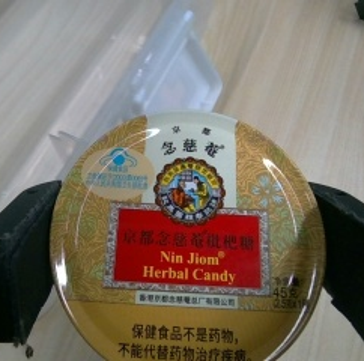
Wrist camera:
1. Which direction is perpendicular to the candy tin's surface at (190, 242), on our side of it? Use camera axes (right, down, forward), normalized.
x=0.08, y=-0.22, z=-0.97
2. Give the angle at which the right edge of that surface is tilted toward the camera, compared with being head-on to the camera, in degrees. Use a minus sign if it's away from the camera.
-6
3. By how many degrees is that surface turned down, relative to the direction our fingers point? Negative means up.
-30
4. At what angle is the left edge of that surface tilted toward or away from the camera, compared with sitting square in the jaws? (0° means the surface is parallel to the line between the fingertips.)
0 degrees
